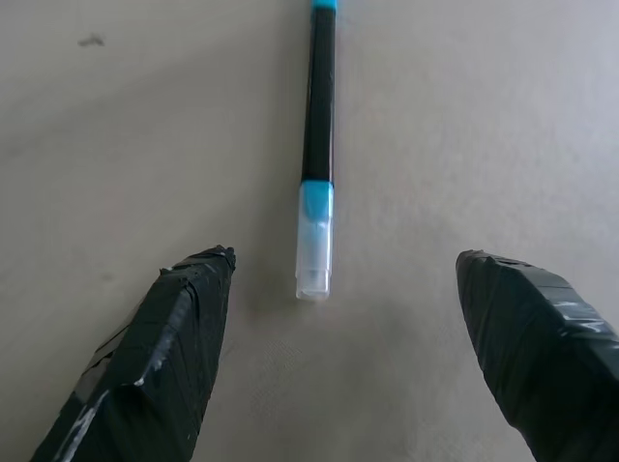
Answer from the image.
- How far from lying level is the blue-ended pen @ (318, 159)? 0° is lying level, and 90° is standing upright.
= 0°
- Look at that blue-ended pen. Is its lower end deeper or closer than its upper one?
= closer
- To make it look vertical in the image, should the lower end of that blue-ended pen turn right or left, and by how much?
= turn it right by 2°
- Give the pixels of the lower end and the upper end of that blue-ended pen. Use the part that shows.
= (313, 300) and (324, 0)
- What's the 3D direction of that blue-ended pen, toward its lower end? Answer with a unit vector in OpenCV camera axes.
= x=-0.04, y=0.90, z=-0.44
